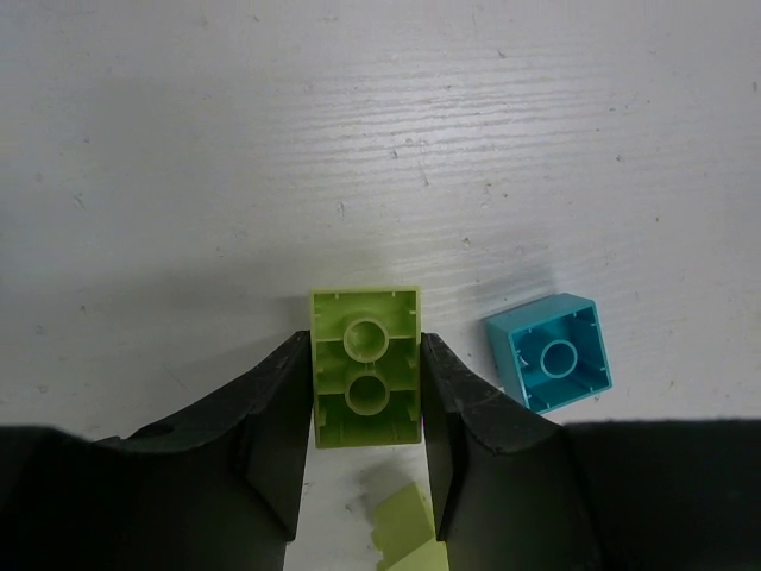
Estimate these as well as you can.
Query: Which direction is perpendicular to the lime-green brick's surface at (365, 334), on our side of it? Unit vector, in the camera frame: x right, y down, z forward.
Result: x=0.05, y=0.11, z=-0.99
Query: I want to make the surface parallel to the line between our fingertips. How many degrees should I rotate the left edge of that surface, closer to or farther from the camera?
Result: Turn it 3 deg farther from the camera
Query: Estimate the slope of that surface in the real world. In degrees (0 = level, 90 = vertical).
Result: 5 deg
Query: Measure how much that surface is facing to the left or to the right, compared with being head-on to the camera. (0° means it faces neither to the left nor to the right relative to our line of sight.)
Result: 1 deg right
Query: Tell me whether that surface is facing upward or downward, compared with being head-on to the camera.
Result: Down
